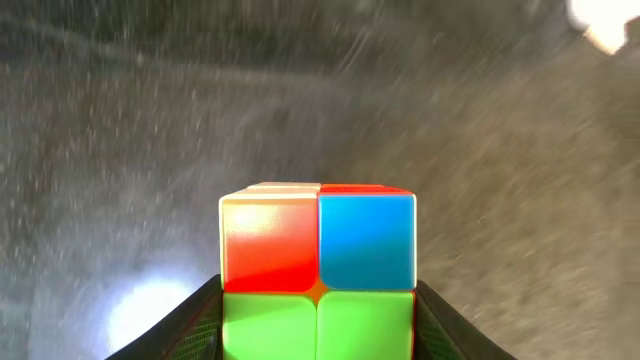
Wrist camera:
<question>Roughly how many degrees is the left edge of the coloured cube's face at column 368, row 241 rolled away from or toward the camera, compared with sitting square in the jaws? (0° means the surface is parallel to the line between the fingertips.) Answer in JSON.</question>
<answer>{"direction": "toward", "degrees": 5}</answer>
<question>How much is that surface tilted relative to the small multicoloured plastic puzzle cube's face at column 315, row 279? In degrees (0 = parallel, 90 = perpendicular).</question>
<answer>3°.</answer>
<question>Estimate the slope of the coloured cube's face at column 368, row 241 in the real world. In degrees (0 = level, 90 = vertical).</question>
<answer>4°.</answer>
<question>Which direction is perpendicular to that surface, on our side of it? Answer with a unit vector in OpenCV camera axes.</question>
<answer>[0.01, -0.01, -1.00]</answer>
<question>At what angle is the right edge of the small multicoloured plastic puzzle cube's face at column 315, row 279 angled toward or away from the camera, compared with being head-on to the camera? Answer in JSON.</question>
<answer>{"direction": "toward", "degrees": 2}</answer>
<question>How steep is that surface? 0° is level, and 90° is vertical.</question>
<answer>4°.</answer>
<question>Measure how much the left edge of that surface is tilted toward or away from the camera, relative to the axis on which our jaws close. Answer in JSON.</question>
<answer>{"direction": "toward", "degrees": 4}</answer>
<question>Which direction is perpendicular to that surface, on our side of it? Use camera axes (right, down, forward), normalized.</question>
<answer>[-0.01, -0.06, -1.00]</answer>
